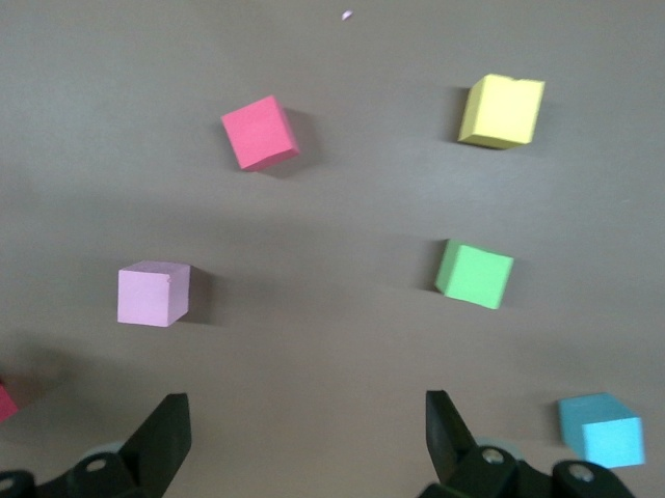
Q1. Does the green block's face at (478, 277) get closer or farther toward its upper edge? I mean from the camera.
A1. closer

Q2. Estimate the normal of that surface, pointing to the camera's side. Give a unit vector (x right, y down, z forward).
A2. (-0.08, 0.12, -0.99)

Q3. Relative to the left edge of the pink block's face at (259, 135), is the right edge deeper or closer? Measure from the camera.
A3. closer

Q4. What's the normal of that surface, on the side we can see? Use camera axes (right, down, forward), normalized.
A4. (-0.09, 0.16, -0.98)

